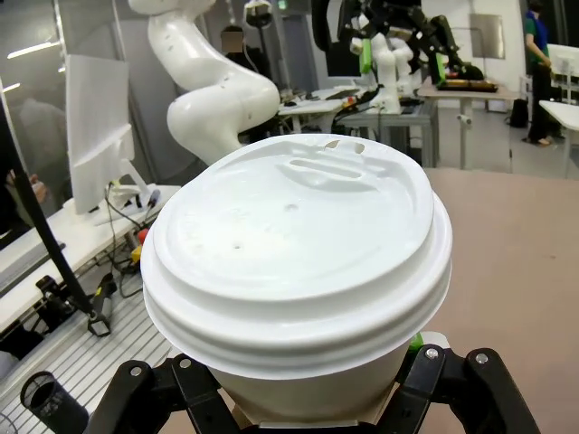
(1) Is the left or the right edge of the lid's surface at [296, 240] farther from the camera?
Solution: Left.
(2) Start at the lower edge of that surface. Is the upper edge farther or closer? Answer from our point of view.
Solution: Farther.
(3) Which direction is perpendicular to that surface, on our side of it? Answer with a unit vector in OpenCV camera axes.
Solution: x=-0.11, y=-0.79, z=-0.60
